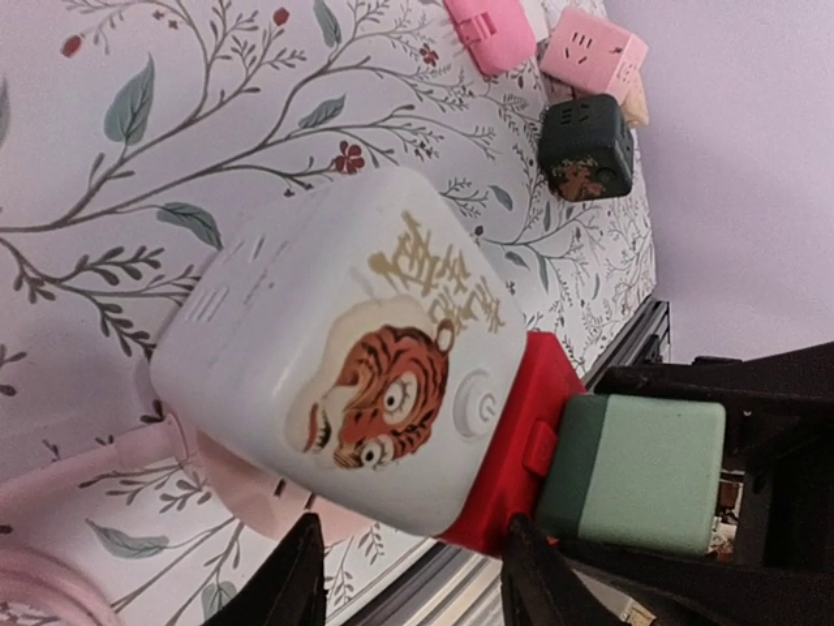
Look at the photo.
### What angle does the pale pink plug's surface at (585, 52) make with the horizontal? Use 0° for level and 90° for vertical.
89 deg

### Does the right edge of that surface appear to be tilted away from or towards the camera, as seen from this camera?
towards

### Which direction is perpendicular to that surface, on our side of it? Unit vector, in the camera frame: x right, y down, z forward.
x=-0.62, y=0.34, z=-0.70

